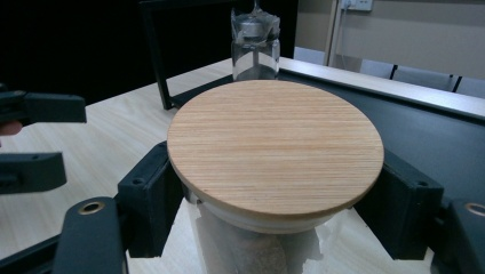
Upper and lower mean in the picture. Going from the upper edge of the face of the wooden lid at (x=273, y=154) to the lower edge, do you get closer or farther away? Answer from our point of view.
Closer

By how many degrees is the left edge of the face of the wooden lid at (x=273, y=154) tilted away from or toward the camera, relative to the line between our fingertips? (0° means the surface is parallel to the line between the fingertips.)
0°

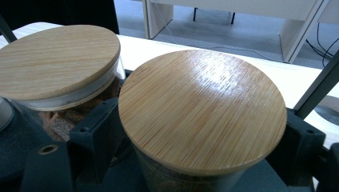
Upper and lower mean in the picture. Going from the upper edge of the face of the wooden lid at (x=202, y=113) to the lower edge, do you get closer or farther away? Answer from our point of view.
Closer

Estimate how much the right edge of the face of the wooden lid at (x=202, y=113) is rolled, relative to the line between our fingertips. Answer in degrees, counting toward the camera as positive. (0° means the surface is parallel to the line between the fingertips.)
2

